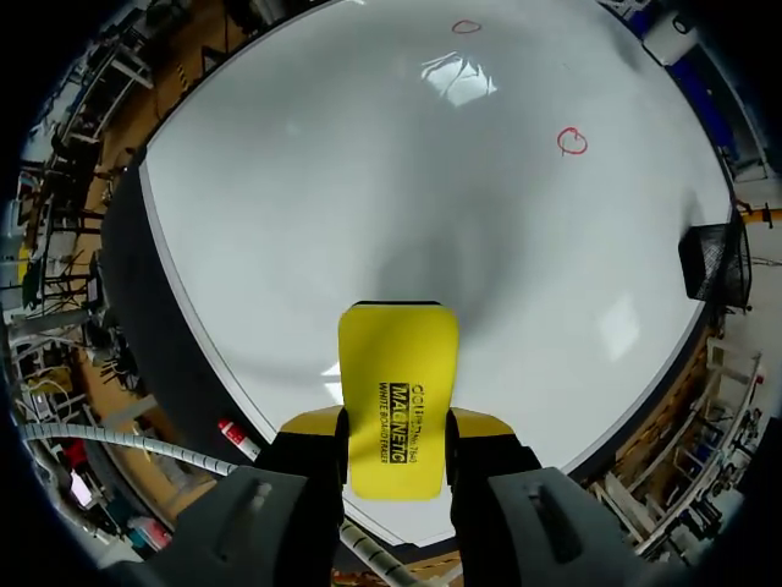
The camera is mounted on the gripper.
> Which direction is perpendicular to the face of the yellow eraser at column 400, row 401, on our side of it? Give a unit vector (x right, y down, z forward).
[-0.05, 0.07, -1.00]
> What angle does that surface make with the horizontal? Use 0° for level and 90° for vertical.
1°
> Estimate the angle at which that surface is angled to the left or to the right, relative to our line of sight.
1° left
